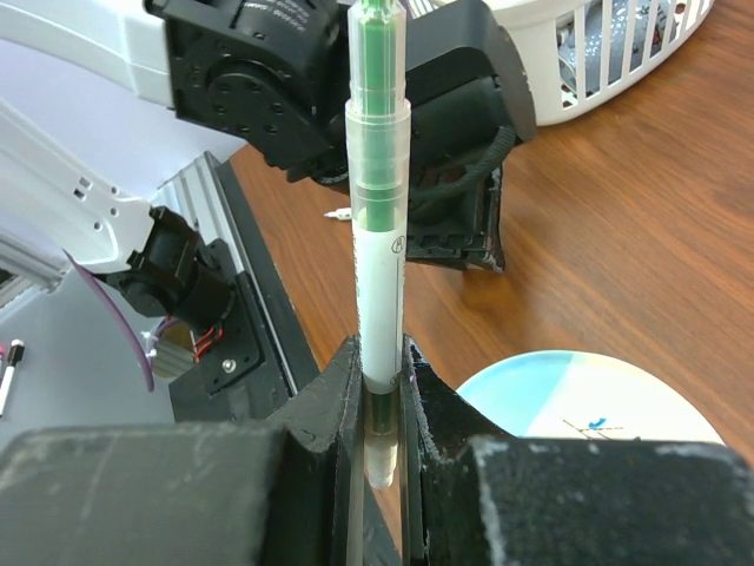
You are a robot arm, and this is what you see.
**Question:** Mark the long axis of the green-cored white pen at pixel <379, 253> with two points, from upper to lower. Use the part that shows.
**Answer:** <377, 0> and <382, 487>

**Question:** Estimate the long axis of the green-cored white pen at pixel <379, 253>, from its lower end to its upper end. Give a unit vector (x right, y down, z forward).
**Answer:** [-0.01, -0.80, -0.60]

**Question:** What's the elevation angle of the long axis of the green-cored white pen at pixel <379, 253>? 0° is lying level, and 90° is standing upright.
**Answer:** 58°

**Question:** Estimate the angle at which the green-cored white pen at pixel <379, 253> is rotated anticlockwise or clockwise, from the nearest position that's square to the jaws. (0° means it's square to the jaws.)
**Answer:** 0°

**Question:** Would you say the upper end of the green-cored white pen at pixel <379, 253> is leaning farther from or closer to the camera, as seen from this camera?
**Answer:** closer to the camera

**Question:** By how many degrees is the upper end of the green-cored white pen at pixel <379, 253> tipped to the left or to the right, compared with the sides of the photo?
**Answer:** 1° to the left

